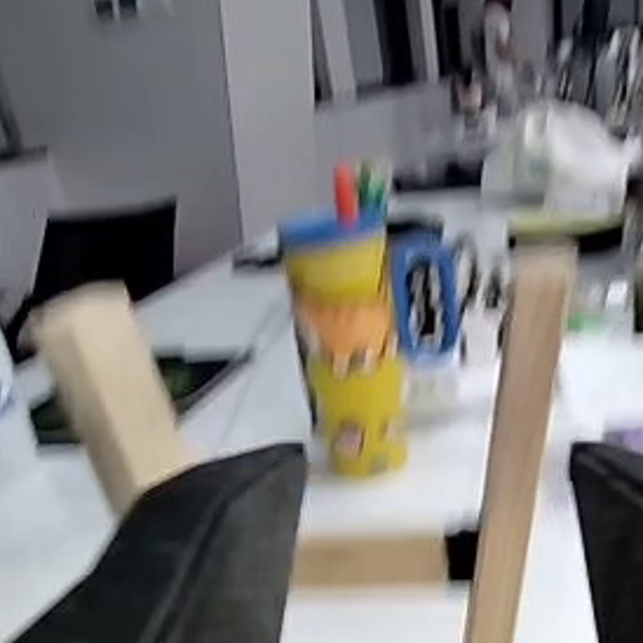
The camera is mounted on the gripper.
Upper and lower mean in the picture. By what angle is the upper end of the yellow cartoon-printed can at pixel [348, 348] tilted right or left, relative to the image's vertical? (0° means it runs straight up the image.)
11° left
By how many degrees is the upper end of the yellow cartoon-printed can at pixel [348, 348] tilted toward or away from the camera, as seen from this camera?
20° toward the camera
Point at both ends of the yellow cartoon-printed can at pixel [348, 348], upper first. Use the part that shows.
[323, 214] and [373, 475]
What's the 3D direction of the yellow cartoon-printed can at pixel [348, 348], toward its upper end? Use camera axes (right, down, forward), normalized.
x=-0.18, y=-0.94, z=-0.29
